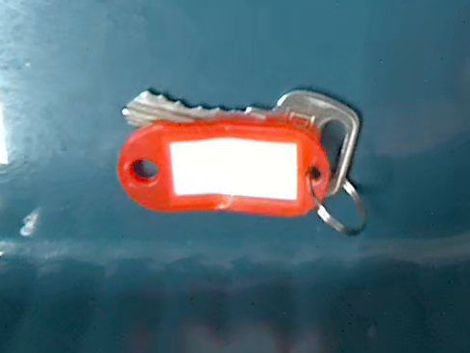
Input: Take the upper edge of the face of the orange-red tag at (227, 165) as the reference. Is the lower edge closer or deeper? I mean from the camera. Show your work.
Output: Normal (right, down, forward): (-0.11, 0.47, -0.88)
Result: Deeper
